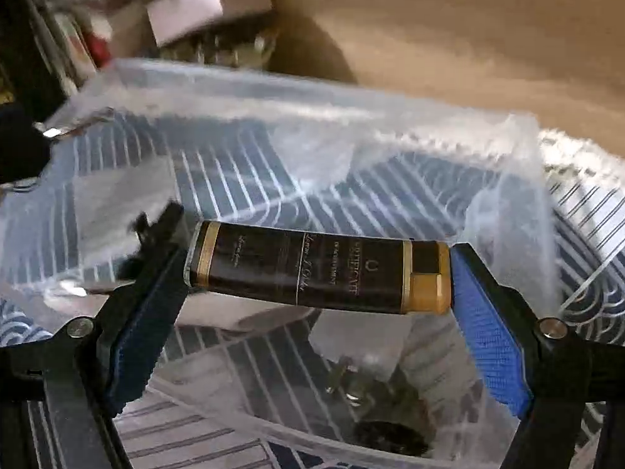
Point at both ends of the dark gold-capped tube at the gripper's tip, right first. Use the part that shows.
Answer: <454, 281> and <186, 253>
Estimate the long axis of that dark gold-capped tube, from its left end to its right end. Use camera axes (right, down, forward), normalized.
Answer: (0.99, 0.11, -0.05)
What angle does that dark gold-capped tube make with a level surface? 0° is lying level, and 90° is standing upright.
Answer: 3°.
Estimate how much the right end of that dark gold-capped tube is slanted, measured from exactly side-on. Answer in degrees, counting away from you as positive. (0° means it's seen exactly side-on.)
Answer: -1
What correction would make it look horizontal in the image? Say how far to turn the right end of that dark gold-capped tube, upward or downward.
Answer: Turn it 6° up.
